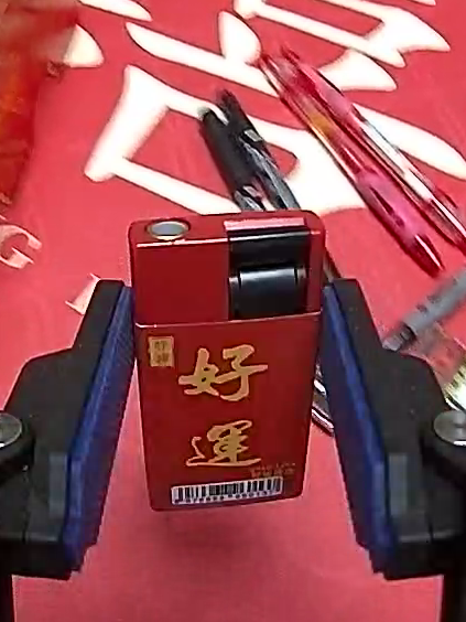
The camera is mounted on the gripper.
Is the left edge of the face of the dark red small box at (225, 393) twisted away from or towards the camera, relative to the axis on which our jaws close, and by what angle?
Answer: 7 deg towards.
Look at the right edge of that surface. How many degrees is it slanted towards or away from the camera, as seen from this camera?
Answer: 10 deg away.
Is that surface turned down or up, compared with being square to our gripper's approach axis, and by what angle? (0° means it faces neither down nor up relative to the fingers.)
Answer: 3 deg down.
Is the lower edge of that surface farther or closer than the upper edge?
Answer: Farther.
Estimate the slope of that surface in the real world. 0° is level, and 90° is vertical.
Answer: 59 deg.
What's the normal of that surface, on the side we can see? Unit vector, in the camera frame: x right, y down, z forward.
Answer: [0.14, 0.55, -0.82]
